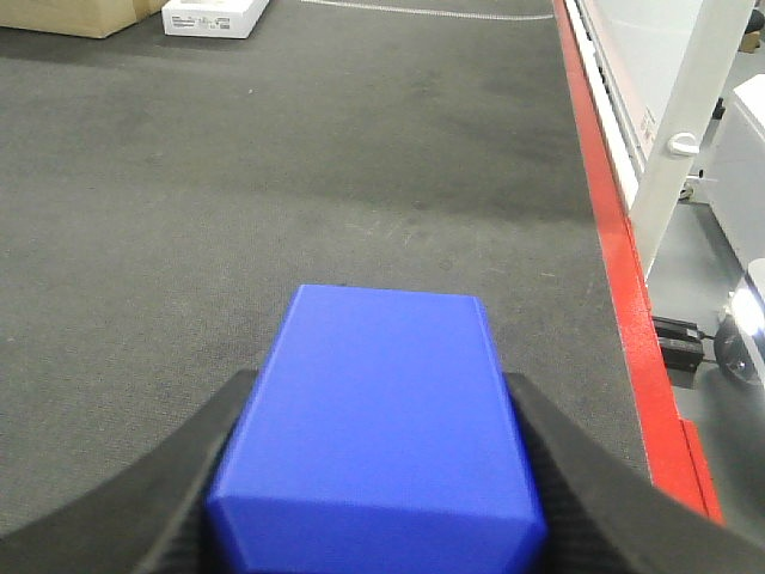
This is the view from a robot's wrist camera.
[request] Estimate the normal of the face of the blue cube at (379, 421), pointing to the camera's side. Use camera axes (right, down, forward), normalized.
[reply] x=0.06, y=-0.86, z=-0.50
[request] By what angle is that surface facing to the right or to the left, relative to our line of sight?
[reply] to the right by 5°
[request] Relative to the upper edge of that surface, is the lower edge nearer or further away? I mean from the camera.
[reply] nearer
